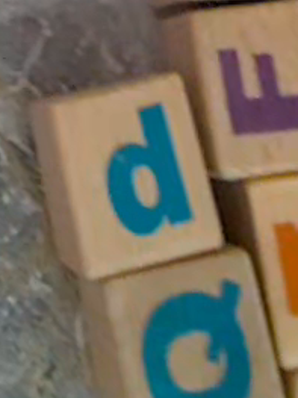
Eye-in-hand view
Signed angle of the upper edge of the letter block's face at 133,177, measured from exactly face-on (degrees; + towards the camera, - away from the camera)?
2

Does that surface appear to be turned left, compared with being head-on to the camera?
no

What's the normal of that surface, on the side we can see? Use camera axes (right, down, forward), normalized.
[0.25, 0.04, -0.97]

